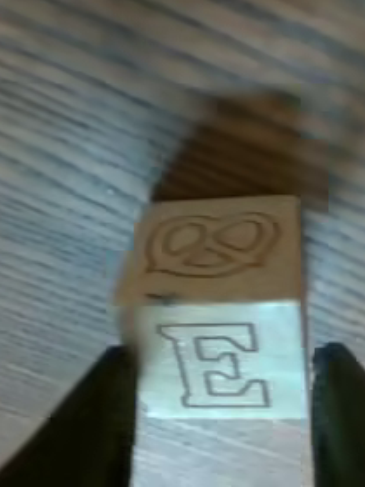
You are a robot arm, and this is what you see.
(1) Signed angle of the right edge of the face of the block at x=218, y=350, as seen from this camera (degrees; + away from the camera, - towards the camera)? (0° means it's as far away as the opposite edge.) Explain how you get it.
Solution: Normal (right, down, forward): x=-0.14, y=0.56, z=-0.82
Result: -7
